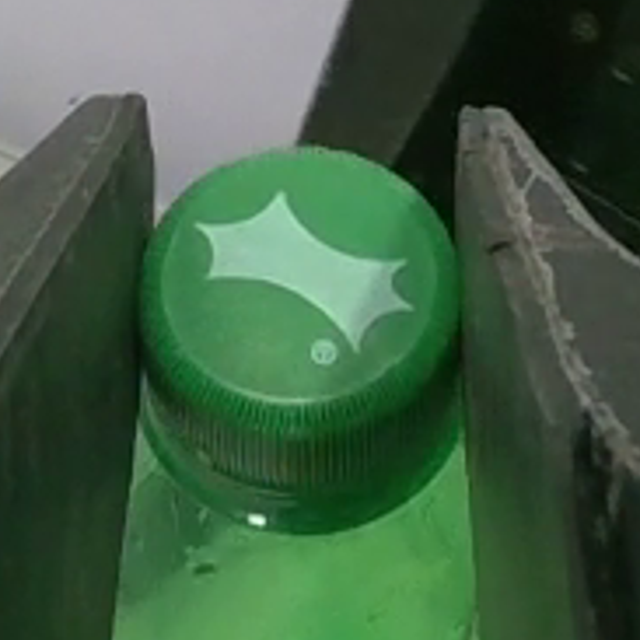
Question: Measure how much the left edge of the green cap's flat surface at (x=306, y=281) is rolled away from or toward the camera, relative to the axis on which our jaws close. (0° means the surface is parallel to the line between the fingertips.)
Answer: toward by 4 deg

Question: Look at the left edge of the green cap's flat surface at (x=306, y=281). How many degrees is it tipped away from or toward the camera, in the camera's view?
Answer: toward by 2 deg

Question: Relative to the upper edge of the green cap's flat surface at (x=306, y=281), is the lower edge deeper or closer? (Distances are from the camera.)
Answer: closer

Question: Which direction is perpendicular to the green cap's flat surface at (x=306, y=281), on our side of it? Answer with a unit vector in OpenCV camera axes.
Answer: x=0.04, y=-0.37, z=-0.93

